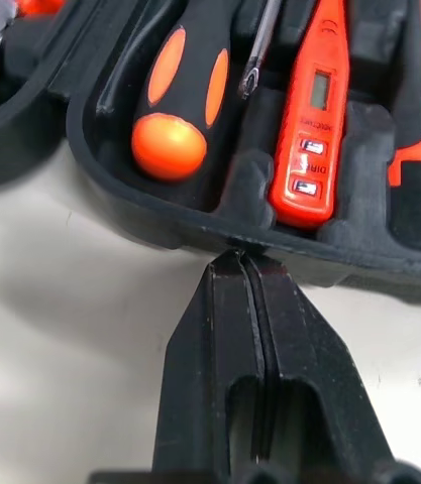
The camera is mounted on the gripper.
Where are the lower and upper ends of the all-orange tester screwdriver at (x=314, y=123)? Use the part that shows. (x=298, y=228) and (x=331, y=0)
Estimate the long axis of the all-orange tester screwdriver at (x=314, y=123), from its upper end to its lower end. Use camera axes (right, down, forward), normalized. x=-0.22, y=0.89, z=-0.40
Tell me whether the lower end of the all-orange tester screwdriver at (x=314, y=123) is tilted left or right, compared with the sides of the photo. left
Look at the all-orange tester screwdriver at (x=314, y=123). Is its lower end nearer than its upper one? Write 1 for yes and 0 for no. 1
